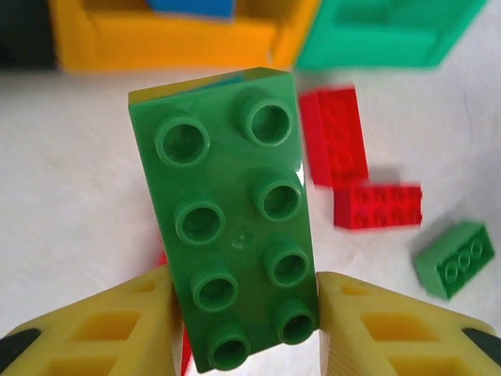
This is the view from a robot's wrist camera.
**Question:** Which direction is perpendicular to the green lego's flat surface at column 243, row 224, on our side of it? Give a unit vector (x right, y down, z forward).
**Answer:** x=0.27, y=0.33, z=-0.91

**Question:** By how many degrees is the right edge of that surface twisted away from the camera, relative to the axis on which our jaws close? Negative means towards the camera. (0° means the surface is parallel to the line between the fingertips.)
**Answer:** 15

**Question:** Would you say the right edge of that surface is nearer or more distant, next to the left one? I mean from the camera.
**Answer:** more distant

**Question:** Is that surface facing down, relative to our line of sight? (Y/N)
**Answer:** Y

